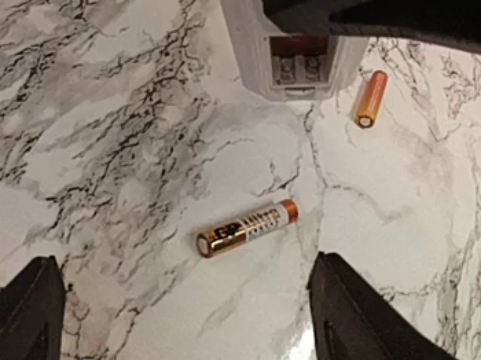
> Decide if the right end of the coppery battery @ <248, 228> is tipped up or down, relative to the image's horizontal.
up
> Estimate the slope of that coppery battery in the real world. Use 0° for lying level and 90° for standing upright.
3°
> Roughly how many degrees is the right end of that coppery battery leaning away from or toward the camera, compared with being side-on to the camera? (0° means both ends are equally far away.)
37° away
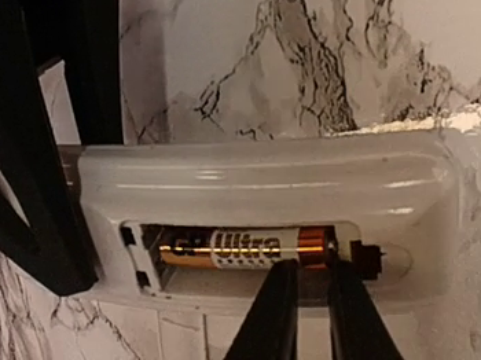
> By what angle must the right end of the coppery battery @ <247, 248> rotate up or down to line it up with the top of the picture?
turn it 2° down
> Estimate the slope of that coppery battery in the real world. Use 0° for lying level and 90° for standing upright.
8°
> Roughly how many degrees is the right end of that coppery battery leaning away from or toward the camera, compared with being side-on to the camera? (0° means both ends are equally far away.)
26° toward
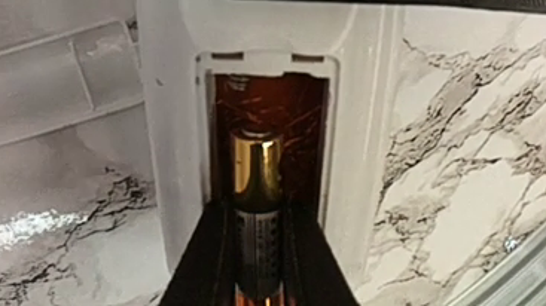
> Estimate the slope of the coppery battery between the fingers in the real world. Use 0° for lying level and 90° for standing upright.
3°
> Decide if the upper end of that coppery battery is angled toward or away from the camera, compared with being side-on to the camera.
toward
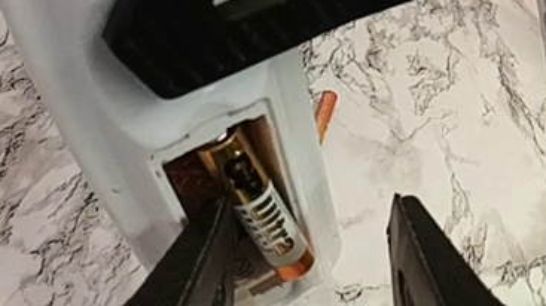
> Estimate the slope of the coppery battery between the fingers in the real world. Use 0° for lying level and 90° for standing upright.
54°
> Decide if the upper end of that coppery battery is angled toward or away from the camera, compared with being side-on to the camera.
toward
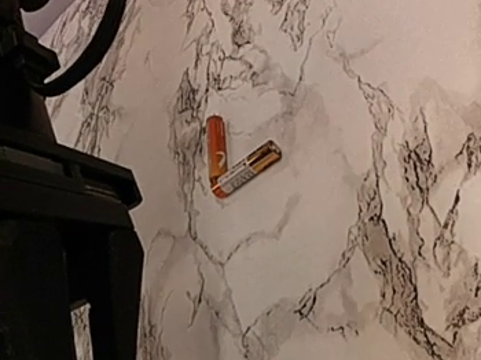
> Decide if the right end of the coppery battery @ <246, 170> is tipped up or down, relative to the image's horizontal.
up
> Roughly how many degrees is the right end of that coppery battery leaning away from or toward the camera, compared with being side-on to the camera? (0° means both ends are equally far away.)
21° toward
